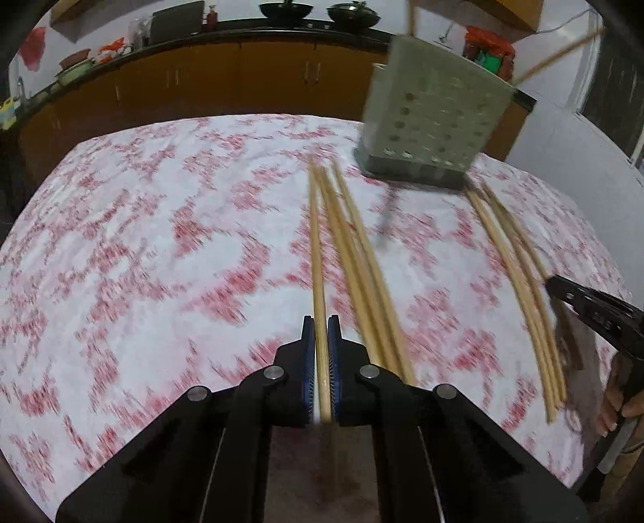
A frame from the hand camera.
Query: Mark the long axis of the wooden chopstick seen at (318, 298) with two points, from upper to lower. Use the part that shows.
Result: (311, 172) and (327, 423)
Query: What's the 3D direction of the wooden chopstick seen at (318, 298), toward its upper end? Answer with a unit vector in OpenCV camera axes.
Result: (-0.06, -0.74, 0.67)
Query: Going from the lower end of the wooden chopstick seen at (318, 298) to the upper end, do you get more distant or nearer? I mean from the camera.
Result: More distant
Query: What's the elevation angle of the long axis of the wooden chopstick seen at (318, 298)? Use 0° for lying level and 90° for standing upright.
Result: 6°
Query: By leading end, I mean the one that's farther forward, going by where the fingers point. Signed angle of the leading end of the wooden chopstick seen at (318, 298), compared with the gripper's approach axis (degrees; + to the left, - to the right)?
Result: 4
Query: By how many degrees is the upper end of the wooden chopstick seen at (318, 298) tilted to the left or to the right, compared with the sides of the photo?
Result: 4° left
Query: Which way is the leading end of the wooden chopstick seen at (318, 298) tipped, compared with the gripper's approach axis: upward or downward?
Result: Up
